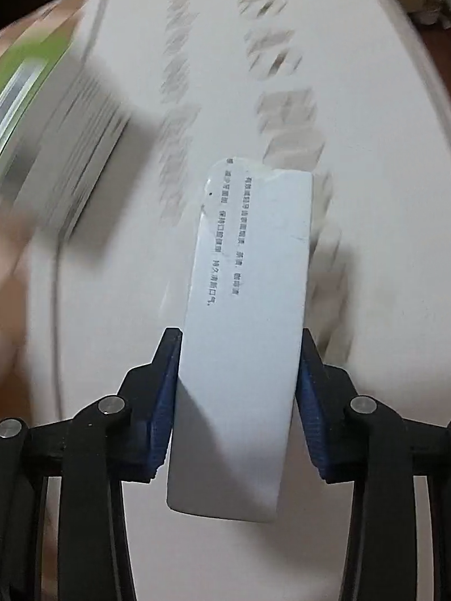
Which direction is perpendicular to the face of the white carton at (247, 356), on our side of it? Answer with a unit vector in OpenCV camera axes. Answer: x=-0.03, y=-0.12, z=-0.99
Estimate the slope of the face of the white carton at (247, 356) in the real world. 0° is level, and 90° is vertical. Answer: 11°
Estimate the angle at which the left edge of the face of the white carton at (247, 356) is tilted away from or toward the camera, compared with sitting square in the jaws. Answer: 0°
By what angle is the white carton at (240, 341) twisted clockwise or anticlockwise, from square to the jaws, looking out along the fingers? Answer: 7° clockwise
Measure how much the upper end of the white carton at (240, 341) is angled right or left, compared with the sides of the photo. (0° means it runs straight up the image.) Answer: 6° right
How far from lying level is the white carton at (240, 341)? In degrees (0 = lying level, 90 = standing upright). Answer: 2°
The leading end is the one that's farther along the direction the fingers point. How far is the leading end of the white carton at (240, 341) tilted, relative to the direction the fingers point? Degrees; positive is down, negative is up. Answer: -60
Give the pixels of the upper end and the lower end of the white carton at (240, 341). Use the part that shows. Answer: (258, 159) and (219, 519)
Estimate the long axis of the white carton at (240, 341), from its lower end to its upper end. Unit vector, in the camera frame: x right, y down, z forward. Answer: x=0.11, y=-0.99, z=0.11
